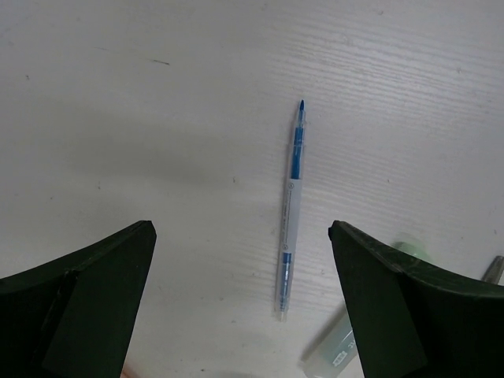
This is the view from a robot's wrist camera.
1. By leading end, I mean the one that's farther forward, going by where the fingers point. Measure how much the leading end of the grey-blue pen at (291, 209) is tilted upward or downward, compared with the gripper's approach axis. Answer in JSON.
{"direction": "up", "degrees": 52}
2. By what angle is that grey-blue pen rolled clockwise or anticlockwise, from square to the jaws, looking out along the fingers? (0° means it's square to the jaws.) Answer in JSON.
{"direction": "clockwise", "degrees": 6}
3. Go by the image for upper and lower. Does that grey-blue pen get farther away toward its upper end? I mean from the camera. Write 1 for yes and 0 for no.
0
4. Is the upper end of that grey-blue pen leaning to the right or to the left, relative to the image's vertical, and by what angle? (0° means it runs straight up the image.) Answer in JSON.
{"direction": "right", "degrees": 6}
